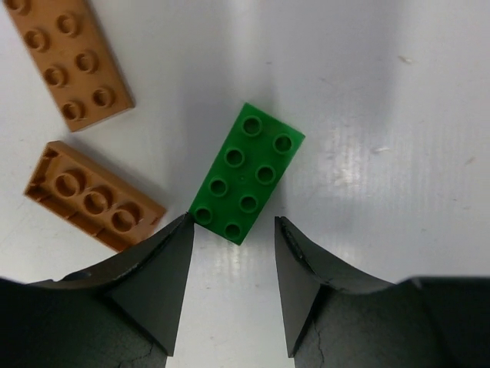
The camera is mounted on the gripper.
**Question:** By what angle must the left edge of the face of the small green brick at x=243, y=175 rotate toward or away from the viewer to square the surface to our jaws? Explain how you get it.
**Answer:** Normal (right, down, forward): [-0.05, 0.19, -0.98]
Line between the fingertips: [1.00, 0.01, -0.01]
Result: Turn it 2° toward the viewer

